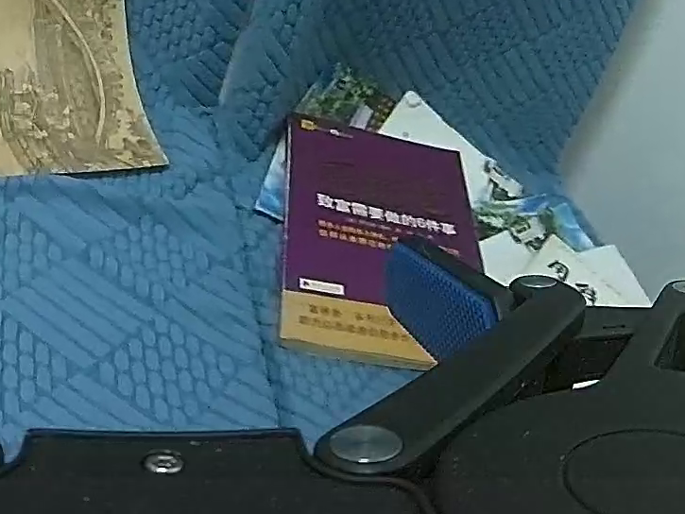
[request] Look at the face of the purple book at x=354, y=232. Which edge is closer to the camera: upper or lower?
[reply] the lower edge
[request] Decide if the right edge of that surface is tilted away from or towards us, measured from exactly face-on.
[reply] away from us
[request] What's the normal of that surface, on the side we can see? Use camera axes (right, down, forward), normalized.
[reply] x=0.33, y=-0.57, z=-0.75
